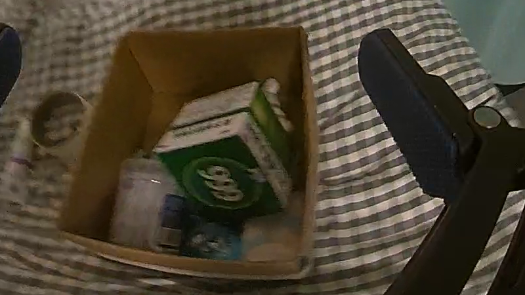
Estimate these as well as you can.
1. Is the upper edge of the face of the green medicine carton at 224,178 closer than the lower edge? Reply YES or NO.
YES
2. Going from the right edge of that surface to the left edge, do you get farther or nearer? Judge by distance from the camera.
Farther
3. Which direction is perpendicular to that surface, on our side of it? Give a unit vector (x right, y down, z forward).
(-0.07, 0.64, -0.77)
